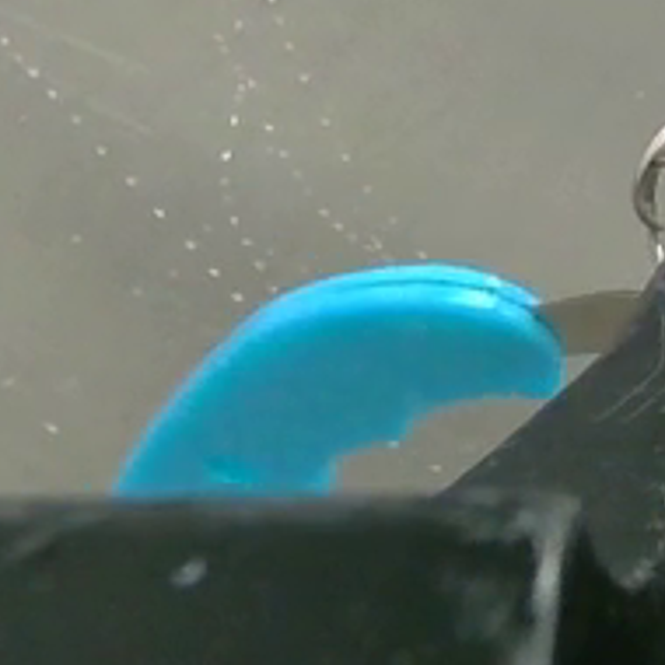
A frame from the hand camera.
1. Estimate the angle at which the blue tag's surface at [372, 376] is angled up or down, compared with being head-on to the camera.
45 degrees down
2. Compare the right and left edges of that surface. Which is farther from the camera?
left
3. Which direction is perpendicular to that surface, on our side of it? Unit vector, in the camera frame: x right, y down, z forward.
x=-0.30, y=0.65, z=-0.70
